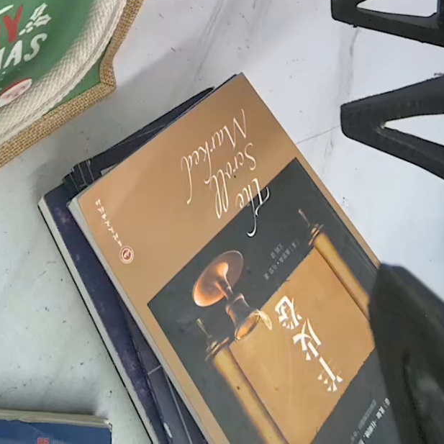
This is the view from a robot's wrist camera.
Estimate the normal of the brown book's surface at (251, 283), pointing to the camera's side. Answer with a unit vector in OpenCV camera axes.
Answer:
x=0.46, y=-0.13, z=-0.88
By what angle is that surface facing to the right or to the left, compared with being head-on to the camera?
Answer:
30° right
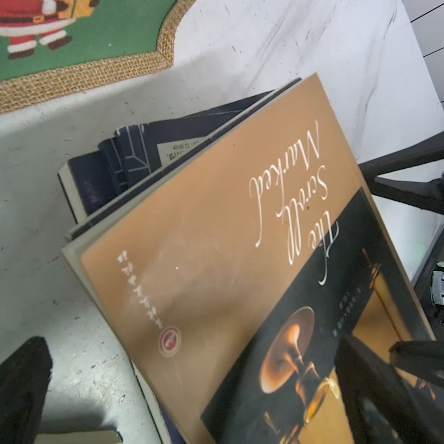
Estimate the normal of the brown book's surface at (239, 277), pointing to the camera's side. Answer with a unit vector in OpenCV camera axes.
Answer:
x=0.66, y=-0.03, z=-0.75
